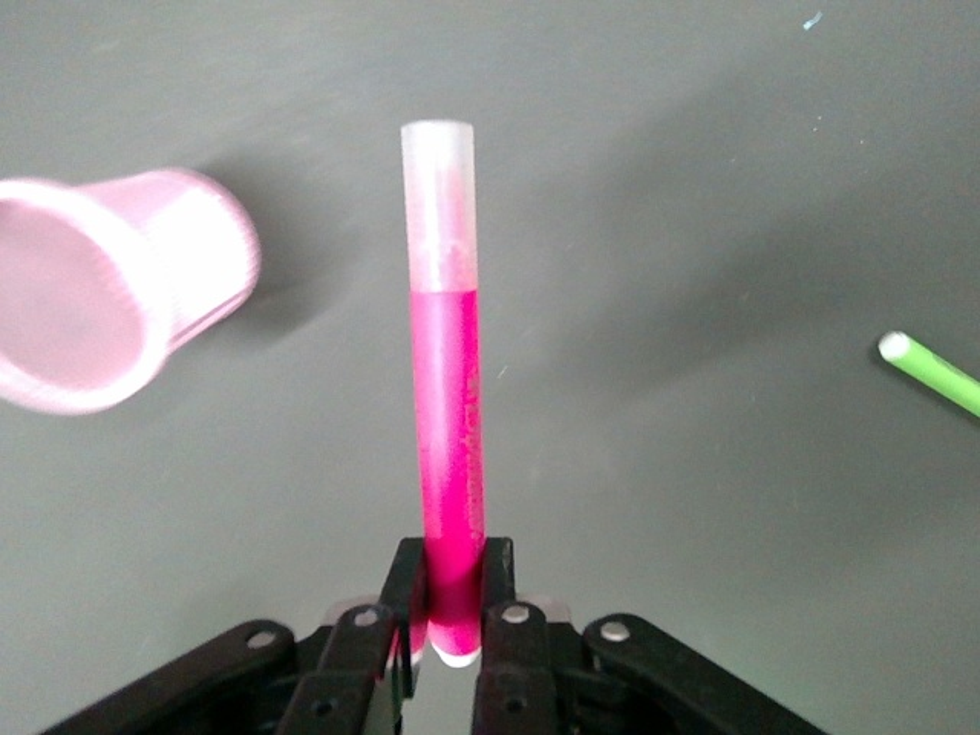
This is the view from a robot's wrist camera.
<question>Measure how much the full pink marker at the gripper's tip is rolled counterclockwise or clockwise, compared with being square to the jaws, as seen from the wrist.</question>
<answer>1° CCW</answer>
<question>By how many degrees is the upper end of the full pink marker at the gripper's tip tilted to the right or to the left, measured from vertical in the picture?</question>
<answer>3° left</answer>
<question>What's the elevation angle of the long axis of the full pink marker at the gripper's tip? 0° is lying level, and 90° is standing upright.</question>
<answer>12°</answer>
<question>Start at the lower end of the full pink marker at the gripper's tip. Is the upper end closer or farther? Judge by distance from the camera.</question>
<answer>closer</answer>
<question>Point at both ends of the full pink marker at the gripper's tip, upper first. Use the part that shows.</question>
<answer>column 436, row 121 and column 460, row 666</answer>
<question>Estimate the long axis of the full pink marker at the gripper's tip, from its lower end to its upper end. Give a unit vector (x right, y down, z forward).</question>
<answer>[-0.03, -0.98, -0.18]</answer>
